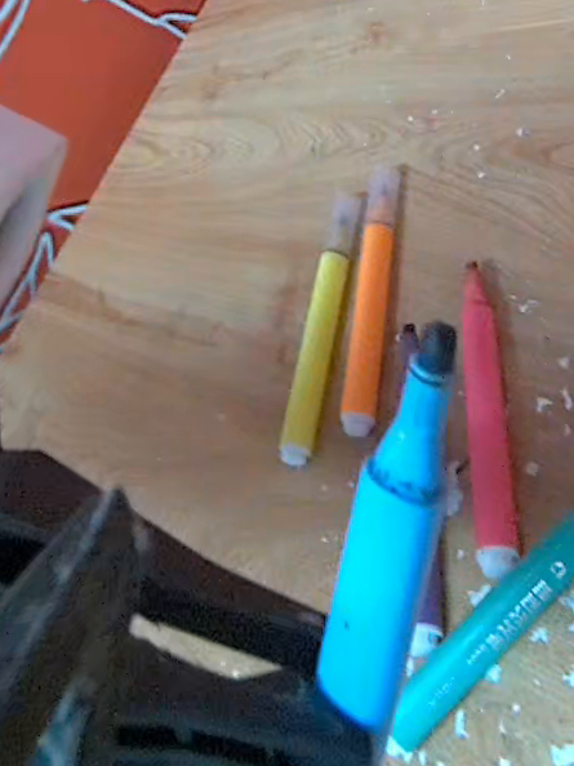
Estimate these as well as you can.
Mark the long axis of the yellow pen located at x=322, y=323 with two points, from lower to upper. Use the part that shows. x=291, y=466 and x=350, y=192
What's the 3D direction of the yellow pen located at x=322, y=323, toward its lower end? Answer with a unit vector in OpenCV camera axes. x=-0.21, y=0.87, z=-0.44
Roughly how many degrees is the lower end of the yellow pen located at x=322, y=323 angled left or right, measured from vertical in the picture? Left by 12°.
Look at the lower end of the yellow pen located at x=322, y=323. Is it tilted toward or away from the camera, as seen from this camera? Toward.
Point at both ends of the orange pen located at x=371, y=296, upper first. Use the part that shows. x=386, y=166 and x=355, y=436
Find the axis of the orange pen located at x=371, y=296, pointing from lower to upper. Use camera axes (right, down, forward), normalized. x=0.16, y=-0.88, z=0.45
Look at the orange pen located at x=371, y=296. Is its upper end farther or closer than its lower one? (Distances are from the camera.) Farther.
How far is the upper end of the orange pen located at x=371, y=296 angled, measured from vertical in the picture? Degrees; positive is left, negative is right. -7
